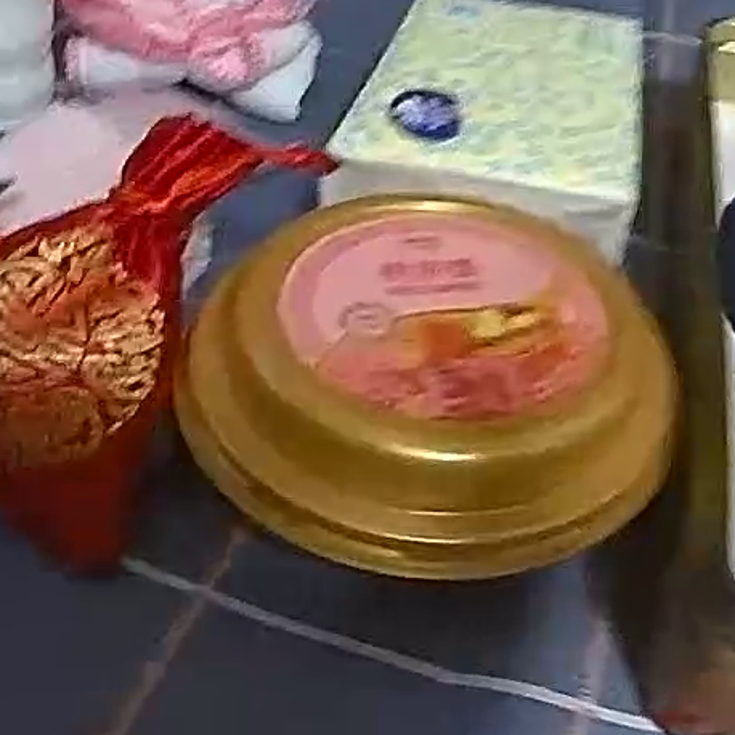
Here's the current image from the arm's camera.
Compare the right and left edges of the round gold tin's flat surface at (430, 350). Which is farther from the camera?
the right edge

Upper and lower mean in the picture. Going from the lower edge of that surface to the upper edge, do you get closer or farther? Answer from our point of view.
farther

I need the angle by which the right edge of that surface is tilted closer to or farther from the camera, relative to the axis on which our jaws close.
farther from the camera by 3°

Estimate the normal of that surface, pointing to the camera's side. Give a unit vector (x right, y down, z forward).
[0.09, -0.71, -0.70]

